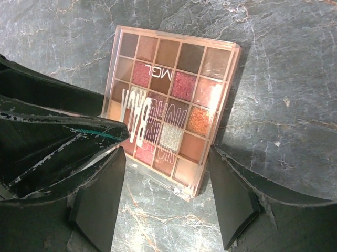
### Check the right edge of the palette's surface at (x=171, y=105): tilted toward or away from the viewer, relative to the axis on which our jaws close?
Toward

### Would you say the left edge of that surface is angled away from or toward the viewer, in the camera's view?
Away

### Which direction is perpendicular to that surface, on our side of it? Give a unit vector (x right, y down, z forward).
[-0.57, 0.06, -0.82]

